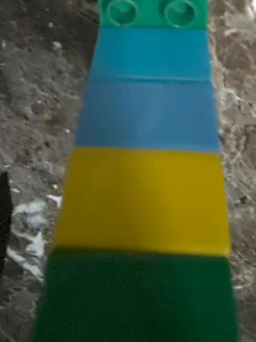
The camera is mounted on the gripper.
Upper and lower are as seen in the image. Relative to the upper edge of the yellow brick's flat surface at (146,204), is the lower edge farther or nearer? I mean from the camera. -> nearer
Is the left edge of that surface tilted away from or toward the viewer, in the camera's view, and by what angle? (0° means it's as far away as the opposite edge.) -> 1 degree away
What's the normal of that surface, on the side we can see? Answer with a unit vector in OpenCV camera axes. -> [-0.05, -0.50, -0.87]
